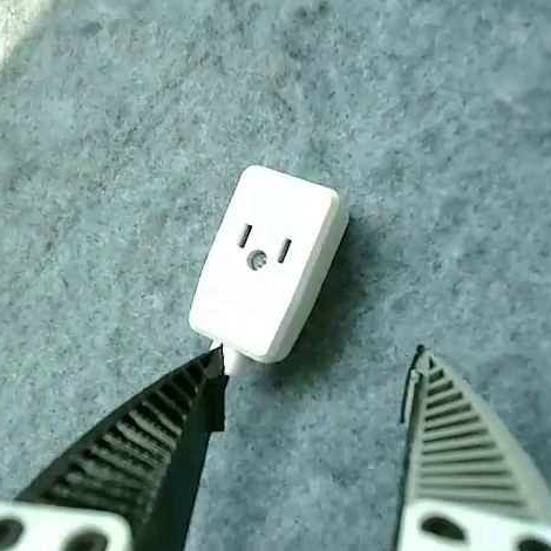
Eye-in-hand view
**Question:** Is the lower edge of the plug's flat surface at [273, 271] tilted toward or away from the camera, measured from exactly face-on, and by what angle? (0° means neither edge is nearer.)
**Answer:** Toward the camera by 6°

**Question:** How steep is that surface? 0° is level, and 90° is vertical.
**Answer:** 1°

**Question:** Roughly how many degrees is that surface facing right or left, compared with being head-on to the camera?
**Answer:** Left by 19°

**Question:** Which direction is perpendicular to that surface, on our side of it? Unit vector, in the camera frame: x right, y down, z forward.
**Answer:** (-0.32, -0.08, -0.94)

